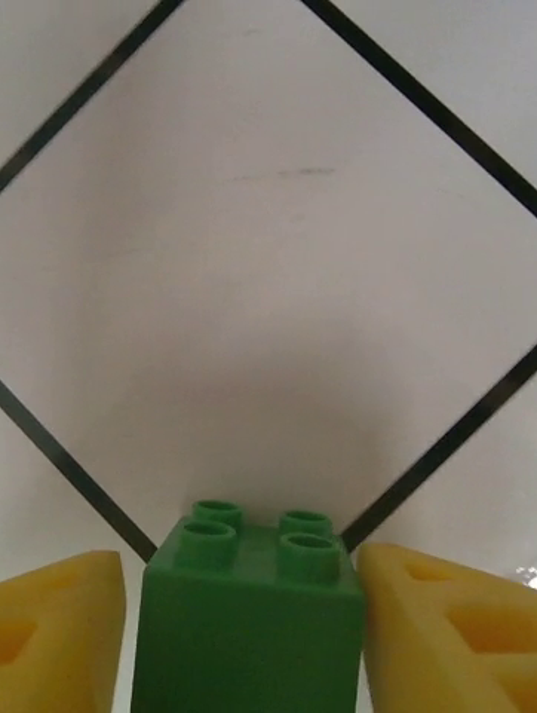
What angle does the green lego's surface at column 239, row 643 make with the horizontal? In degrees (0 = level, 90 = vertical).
5°
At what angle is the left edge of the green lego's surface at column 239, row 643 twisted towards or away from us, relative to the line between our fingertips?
1° away
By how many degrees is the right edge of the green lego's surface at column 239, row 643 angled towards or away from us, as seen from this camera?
0°
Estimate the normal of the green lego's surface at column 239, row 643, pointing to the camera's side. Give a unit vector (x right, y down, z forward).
[0.05, -0.09, -0.99]
